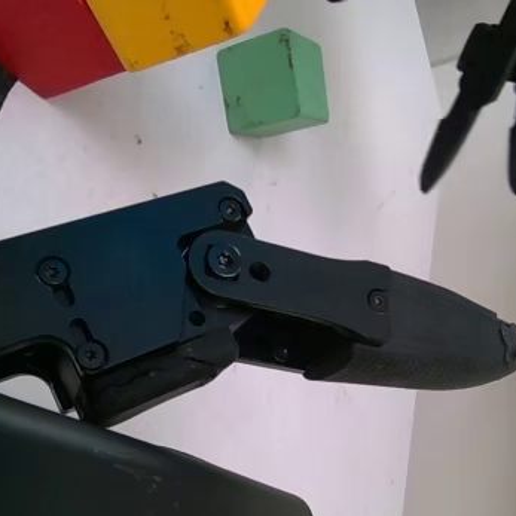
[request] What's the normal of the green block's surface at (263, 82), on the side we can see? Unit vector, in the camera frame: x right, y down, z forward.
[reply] x=-0.43, y=0.14, z=-0.89
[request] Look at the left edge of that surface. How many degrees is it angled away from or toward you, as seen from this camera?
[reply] 25 degrees away
